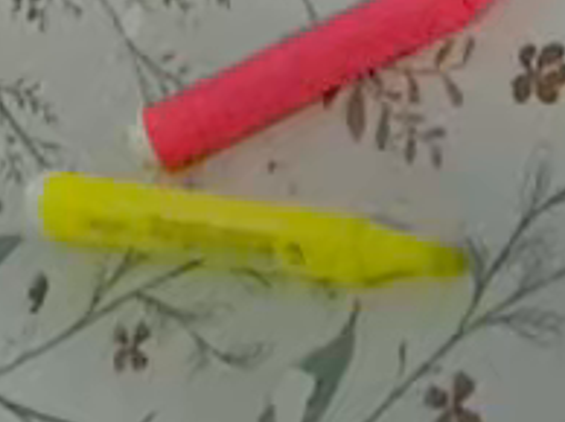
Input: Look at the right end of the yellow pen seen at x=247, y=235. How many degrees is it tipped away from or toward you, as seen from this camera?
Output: 25 degrees toward
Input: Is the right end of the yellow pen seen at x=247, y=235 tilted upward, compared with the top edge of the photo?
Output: Nope
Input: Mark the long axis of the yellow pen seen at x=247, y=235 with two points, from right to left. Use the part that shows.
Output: x=467, y=268 and x=34, y=203
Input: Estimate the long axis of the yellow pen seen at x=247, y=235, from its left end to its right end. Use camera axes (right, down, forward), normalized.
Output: (0.91, 0.08, -0.40)
